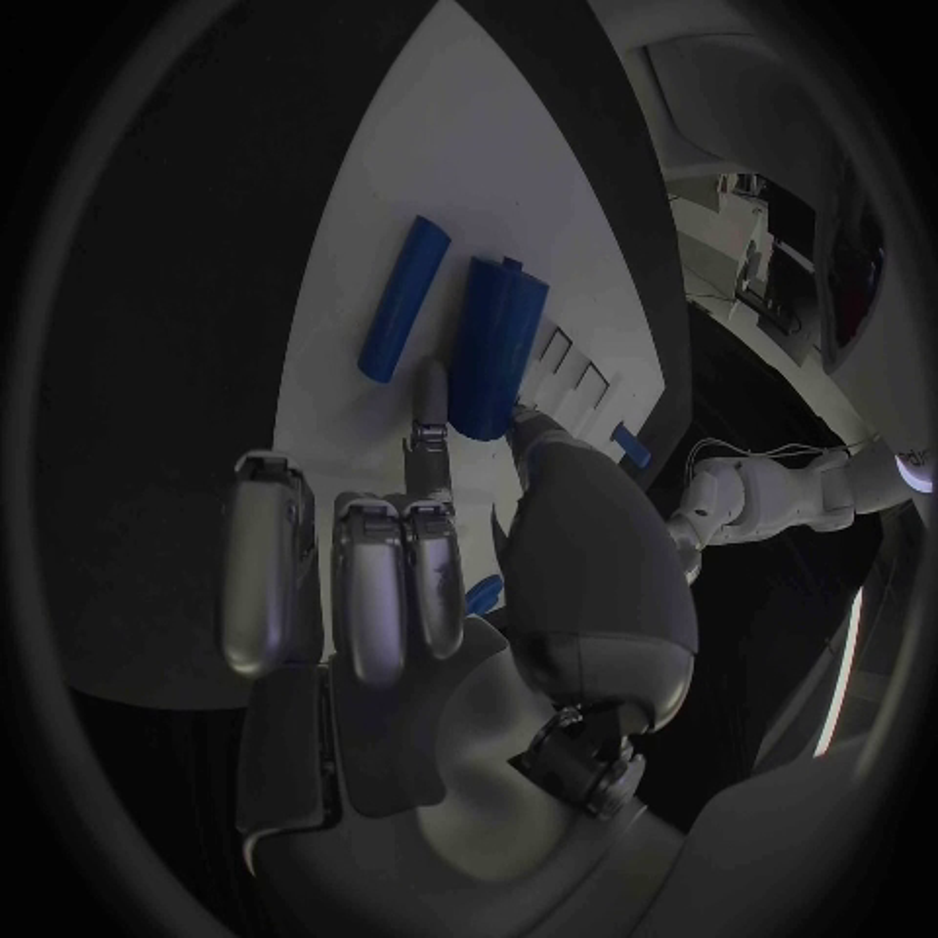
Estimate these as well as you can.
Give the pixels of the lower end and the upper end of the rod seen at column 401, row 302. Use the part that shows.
column 372, row 380 and column 434, row 225

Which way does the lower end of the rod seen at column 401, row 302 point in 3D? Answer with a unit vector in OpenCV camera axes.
(-0.51, 0.75, 0.43)

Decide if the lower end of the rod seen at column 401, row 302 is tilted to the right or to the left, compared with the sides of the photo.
To the left.

